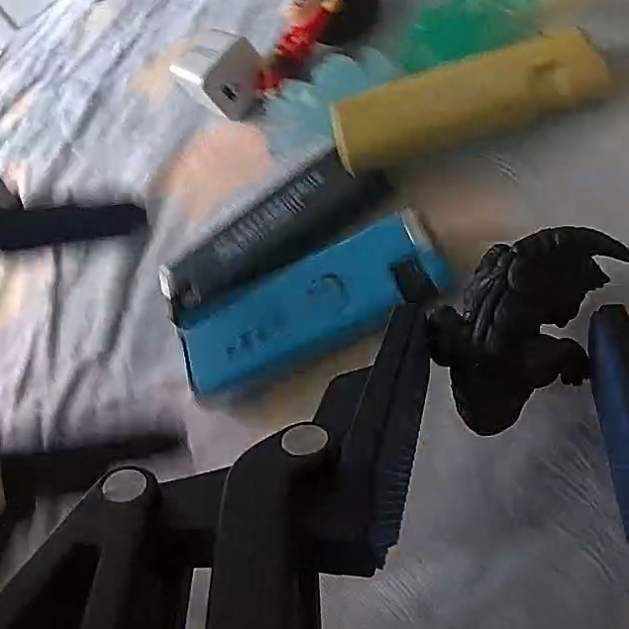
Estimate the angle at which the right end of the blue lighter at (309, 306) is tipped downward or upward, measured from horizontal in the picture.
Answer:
up by 28°
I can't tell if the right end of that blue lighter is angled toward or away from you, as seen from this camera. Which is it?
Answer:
toward
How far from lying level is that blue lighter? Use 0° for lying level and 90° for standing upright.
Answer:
3°
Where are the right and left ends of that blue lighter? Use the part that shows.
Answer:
(434, 239) and (184, 372)
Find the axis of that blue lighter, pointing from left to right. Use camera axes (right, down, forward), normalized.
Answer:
[0.84, -0.45, -0.29]
